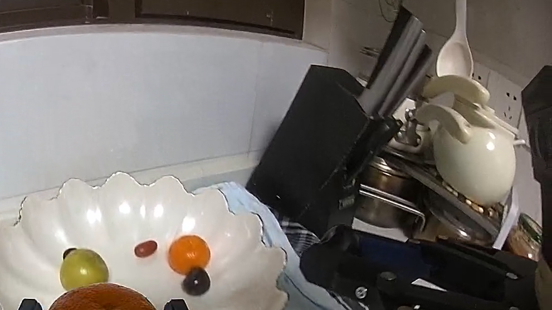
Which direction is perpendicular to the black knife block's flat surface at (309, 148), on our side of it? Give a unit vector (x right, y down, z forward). [-0.67, 0.13, -0.73]
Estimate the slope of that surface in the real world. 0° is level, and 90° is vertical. 90 degrees
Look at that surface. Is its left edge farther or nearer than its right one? farther
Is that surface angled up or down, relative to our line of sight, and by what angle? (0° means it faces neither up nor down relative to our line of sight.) 8 degrees down
